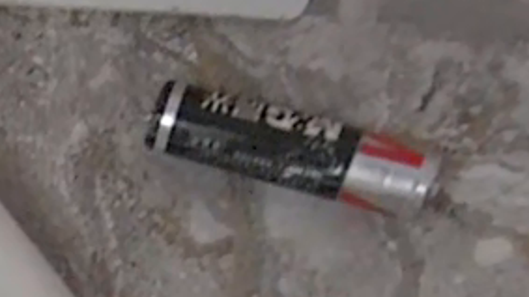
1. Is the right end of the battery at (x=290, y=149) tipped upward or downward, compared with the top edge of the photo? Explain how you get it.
Ends: right (x=437, y=188); left (x=153, y=113)
Result: Down
